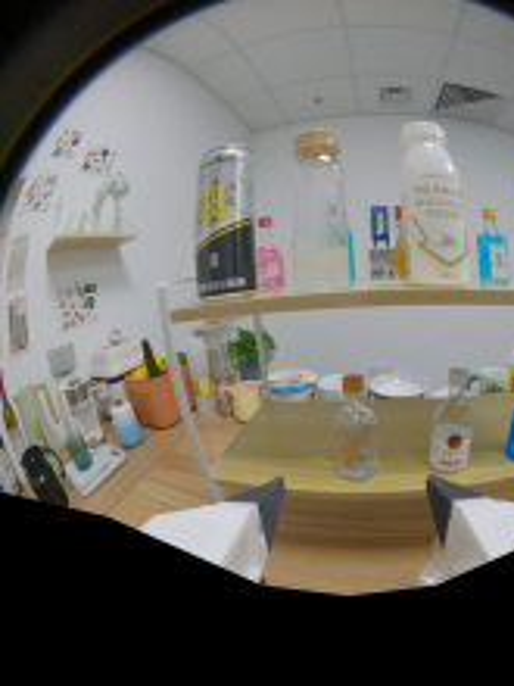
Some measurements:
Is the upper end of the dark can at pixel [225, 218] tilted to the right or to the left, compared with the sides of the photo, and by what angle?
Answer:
0 degrees
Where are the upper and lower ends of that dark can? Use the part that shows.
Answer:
[228, 145] and [229, 293]
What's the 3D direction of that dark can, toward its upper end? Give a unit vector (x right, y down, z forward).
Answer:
[-0.14, -0.97, -0.20]
